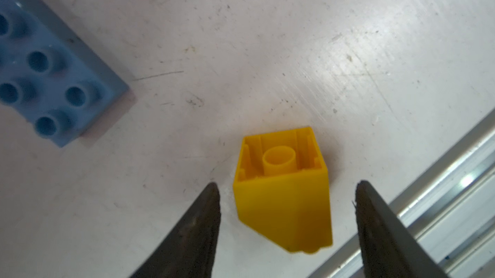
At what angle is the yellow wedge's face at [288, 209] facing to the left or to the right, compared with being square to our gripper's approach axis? right by 4 deg
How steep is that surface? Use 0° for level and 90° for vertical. 3 deg
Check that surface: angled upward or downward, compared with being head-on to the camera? down
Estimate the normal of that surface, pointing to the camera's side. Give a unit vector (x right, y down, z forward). (-0.08, 0.42, -0.91)
